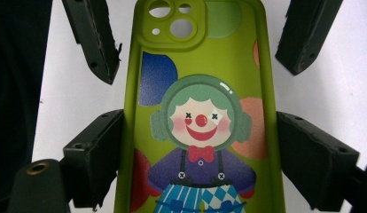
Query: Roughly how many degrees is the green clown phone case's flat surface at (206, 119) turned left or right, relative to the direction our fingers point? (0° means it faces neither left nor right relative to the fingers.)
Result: left by 2°
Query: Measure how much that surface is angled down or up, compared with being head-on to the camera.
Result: up by 10°
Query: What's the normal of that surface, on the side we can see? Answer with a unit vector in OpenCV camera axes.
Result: [0.01, -0.24, -0.97]
